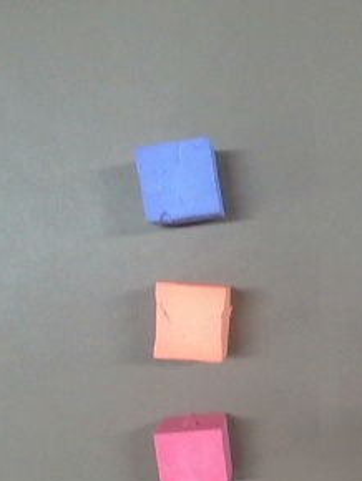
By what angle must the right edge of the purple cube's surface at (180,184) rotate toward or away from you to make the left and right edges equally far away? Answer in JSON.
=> {"turn": "away", "degrees": 6}
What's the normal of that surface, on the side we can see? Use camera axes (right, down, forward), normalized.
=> x=-0.11, y=-0.01, z=-0.99
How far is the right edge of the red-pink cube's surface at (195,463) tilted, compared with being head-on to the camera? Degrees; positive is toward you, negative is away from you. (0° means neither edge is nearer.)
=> 8
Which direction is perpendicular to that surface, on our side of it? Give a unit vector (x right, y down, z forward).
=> x=-0.15, y=-0.03, z=-0.99
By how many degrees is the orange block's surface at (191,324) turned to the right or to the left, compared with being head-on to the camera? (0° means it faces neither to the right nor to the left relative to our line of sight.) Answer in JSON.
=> {"direction": "left", "degrees": 7}
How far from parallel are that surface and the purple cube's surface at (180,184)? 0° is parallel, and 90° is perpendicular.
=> 4 deg
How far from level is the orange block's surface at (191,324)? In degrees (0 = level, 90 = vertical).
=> 3 deg
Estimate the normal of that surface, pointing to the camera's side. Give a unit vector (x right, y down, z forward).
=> x=-0.14, y=-0.08, z=-0.99
